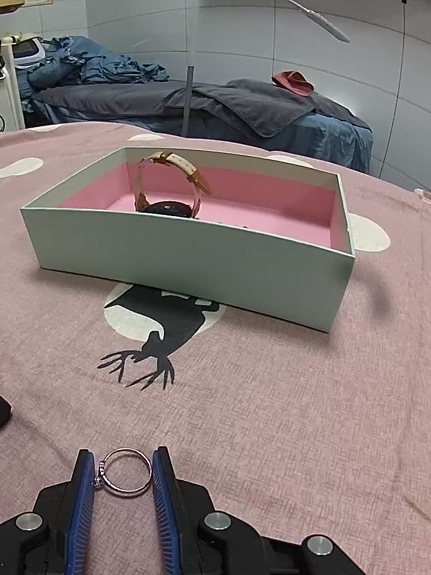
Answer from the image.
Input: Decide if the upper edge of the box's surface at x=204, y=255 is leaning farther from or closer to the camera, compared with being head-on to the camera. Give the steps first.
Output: Normal (right, down, forward): (-0.28, 0.56, -0.78)
Result: Closer to the camera.
